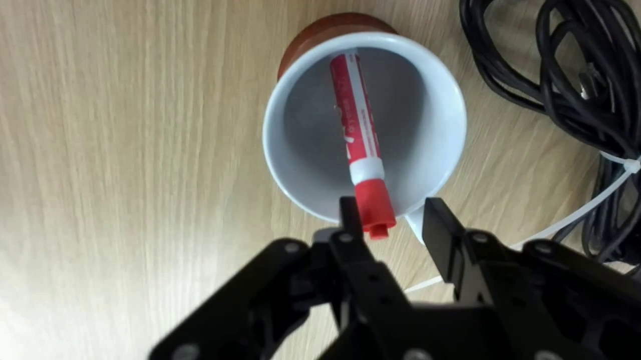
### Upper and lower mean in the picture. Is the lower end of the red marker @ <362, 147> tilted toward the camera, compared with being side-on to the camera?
yes

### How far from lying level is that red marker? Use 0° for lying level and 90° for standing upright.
49 degrees

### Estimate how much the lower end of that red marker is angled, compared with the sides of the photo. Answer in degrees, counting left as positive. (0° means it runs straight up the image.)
-12

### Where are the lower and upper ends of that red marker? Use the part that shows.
<381, 238> and <341, 53>

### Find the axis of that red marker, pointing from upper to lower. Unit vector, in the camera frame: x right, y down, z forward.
(0.15, 0.92, -0.35)

